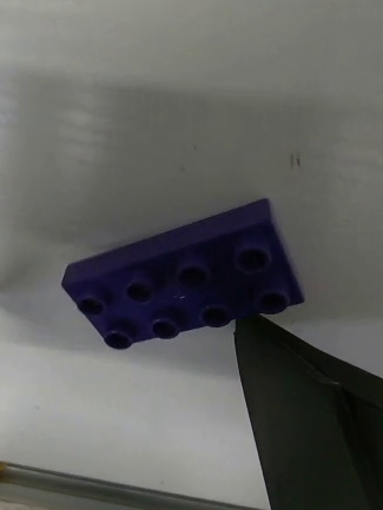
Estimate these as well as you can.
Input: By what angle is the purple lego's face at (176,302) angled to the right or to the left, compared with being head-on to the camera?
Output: 6° to the left
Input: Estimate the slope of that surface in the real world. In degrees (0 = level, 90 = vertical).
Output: 2°
